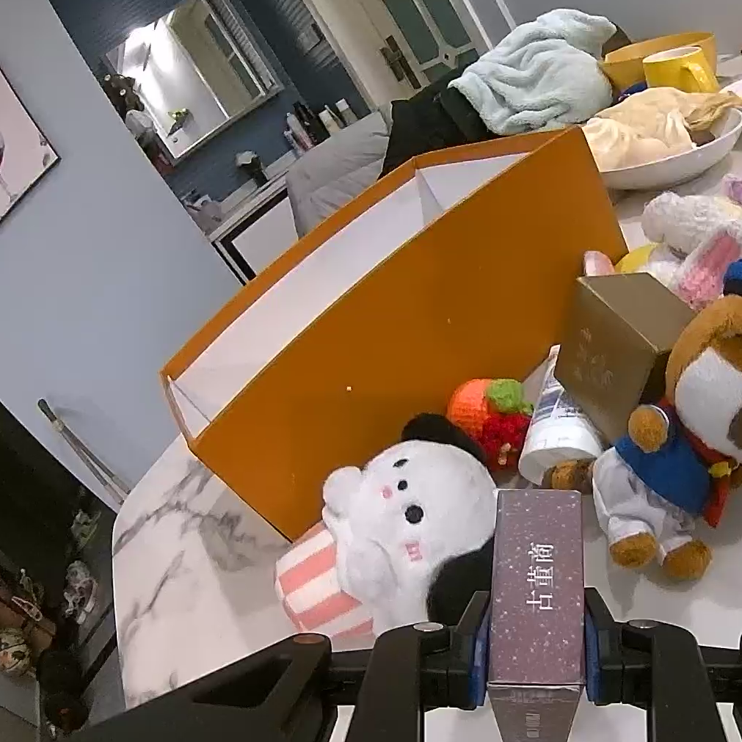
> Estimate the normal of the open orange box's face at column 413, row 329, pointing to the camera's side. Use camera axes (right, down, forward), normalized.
x=0.41, y=0.20, z=-0.89
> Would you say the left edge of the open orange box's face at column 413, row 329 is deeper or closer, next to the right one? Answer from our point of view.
closer
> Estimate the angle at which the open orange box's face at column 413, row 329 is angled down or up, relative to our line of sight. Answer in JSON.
{"direction": "down", "degrees": 10}
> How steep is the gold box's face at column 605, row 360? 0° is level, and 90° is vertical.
57 degrees
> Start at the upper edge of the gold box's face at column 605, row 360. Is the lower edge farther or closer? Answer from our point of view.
farther
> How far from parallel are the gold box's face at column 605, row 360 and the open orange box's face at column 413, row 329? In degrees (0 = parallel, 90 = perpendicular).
80 degrees
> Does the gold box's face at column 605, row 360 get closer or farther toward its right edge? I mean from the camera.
closer
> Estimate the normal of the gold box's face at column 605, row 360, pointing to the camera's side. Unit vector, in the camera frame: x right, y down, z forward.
x=-0.97, y=0.14, z=-0.21
